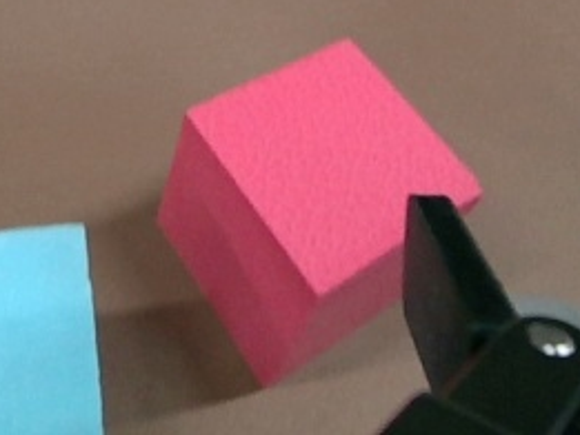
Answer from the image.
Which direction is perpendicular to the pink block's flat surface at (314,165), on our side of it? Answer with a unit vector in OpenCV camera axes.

(0.22, -0.47, -0.85)

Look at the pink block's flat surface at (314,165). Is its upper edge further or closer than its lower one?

further

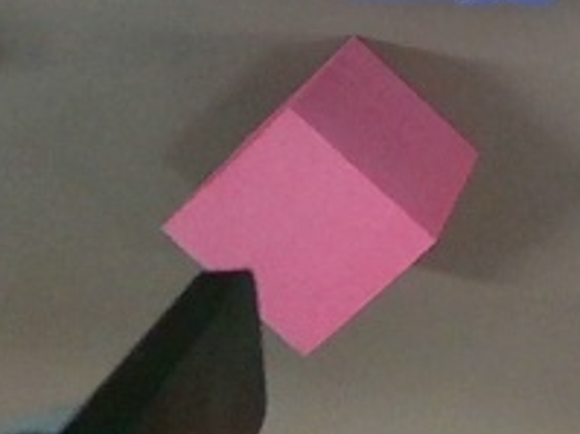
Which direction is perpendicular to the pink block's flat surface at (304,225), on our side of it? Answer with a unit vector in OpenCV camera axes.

(-0.34, 0.45, -0.83)

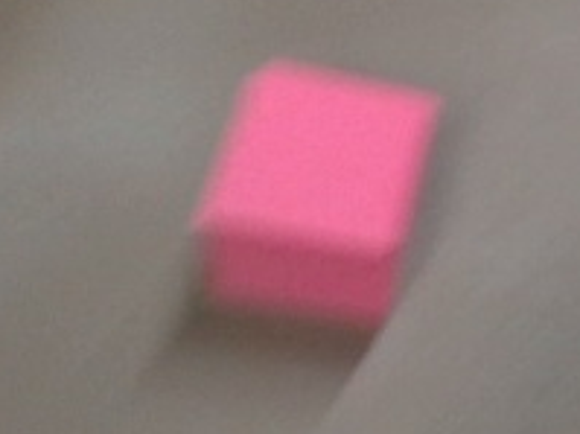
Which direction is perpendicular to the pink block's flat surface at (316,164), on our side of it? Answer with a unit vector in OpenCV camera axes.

(-0.03, -0.43, -0.90)

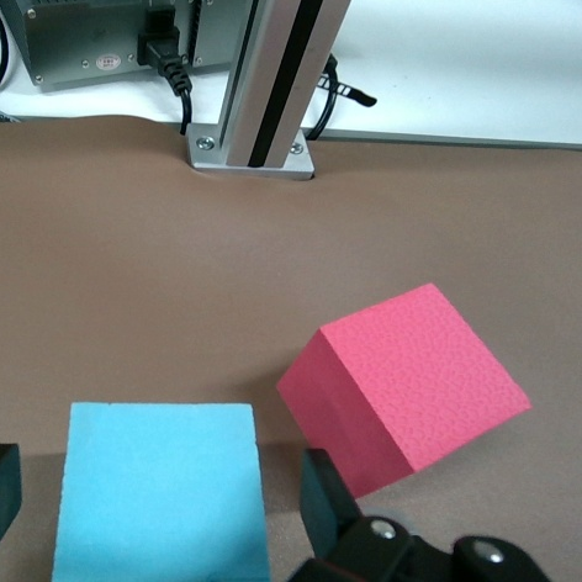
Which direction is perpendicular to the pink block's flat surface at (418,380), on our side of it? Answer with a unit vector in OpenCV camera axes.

(0.29, -0.54, -0.79)

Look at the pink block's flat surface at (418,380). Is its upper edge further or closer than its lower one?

further

